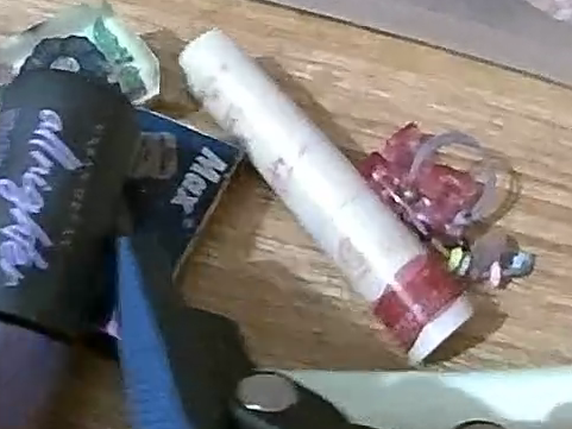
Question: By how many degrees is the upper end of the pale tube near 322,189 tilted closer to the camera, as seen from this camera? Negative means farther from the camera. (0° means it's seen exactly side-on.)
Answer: -20

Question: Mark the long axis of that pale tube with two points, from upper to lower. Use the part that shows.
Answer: 190,42 and 446,340

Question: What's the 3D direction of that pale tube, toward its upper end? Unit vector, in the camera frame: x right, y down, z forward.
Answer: (-0.61, -0.73, 0.32)

